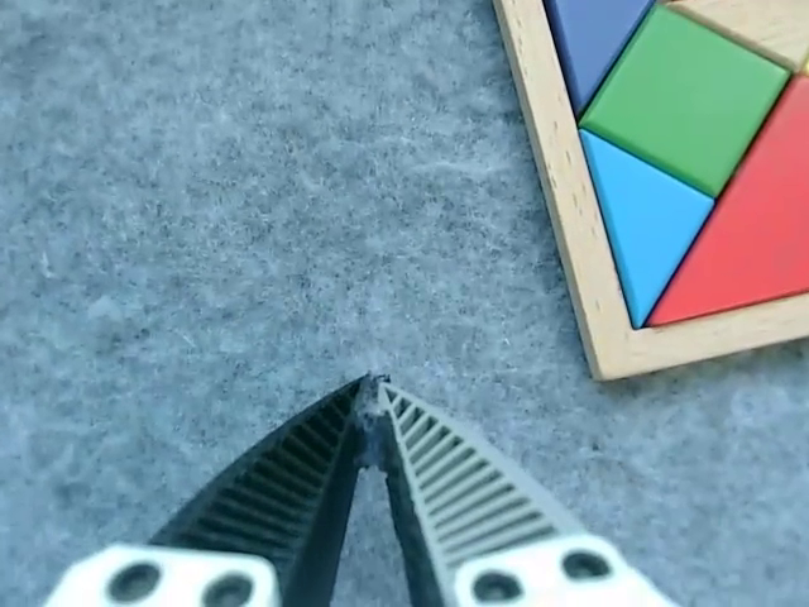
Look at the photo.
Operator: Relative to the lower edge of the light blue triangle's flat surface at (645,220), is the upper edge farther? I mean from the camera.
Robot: Yes.
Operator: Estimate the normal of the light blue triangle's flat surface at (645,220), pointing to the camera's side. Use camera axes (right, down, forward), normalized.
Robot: [-0.07, -0.09, -0.99]
